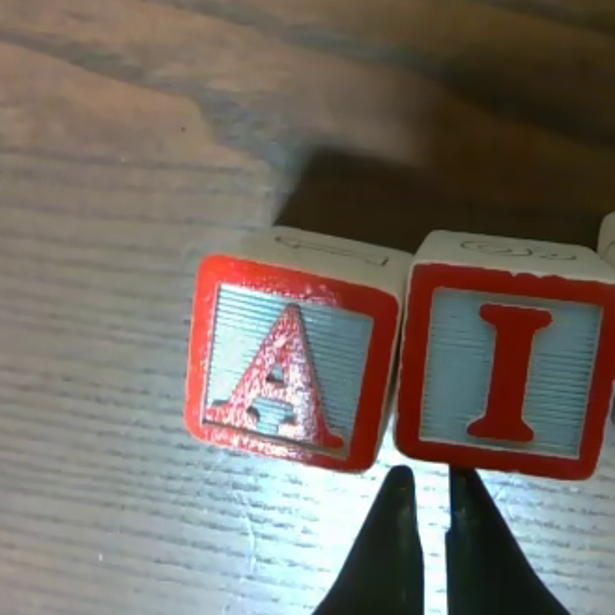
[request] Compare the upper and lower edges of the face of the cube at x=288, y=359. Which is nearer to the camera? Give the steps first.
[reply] Normal (right, down, forward): x=-0.26, y=0.24, z=-0.93
Result: Upper.
